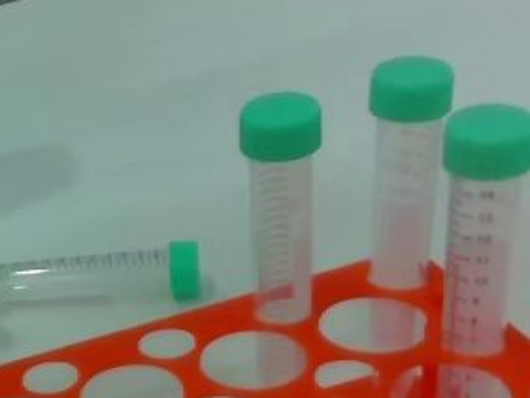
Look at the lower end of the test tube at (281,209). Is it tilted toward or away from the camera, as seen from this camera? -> away from the camera
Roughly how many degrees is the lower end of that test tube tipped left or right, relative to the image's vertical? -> 2 deg right
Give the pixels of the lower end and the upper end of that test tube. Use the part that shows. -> (286,323) and (277,93)
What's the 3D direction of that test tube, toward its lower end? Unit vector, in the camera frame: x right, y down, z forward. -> [0.05, 0.85, 0.53]
